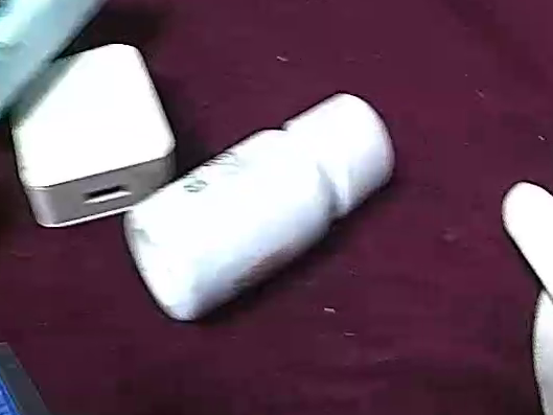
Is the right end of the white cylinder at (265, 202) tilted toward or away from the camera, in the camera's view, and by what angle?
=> 29 deg away from the camera
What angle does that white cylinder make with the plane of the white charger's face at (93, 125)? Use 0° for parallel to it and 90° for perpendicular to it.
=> 3 deg
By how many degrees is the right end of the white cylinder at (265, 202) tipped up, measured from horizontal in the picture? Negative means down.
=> 36
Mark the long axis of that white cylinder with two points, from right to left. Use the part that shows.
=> (377, 113) and (145, 284)
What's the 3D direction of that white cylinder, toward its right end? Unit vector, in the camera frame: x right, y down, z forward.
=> [0.74, -0.49, 0.47]
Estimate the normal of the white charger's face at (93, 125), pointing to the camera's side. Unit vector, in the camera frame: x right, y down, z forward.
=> [0.11, -0.53, -0.84]
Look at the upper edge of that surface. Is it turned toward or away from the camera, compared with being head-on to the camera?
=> Away from the camera
